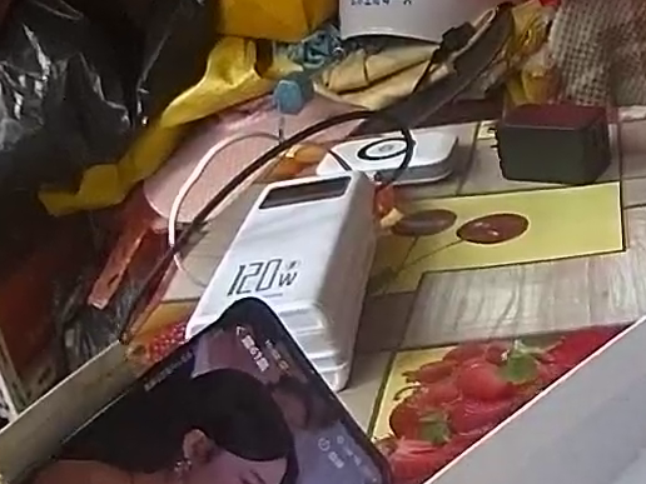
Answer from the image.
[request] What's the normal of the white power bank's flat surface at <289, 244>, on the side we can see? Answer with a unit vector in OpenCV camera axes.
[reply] [-0.24, -0.89, -0.39]
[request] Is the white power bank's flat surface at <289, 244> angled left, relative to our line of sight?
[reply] yep
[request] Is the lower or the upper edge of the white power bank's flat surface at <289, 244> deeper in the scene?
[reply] the upper edge
